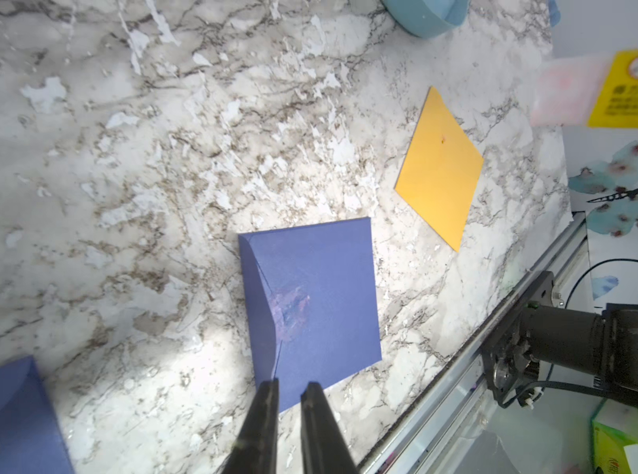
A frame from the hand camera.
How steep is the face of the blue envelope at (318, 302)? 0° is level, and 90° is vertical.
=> 1 degree
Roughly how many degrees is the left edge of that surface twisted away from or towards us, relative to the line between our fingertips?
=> Towards us by 31 degrees
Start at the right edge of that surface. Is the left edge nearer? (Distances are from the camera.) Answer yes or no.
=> Yes
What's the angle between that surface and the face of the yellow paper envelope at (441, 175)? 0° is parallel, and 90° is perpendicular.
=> 1 degree
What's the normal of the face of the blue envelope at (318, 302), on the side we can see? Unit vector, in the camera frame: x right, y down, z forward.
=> (0.61, -0.03, -0.79)
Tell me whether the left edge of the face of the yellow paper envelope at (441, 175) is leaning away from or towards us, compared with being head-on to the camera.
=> Towards us
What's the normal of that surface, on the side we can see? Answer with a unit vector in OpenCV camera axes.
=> (0.59, -0.02, -0.81)
